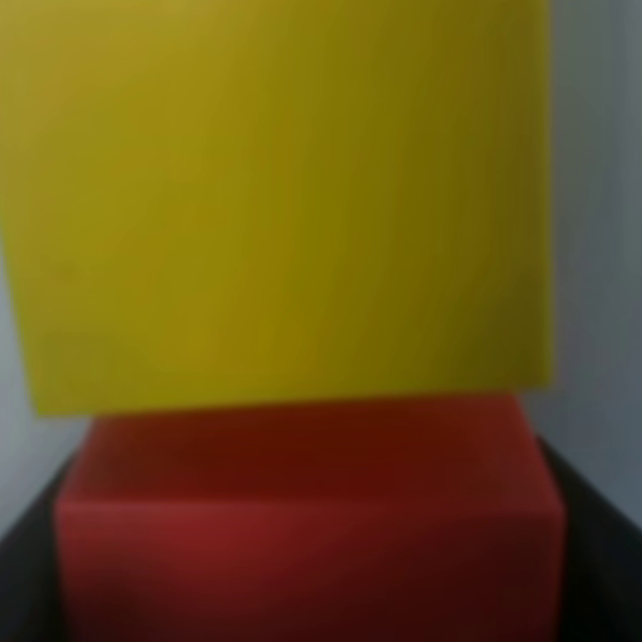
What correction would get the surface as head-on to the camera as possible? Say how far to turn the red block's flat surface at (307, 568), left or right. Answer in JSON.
{"turn": "right", "degrees": 1}

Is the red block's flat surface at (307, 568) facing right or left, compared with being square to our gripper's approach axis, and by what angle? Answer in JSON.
{"direction": "left", "degrees": 5}

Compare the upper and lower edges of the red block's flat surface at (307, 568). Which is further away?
Lower.

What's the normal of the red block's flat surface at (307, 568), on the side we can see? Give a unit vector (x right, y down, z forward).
(0.00, 0.41, -0.91)

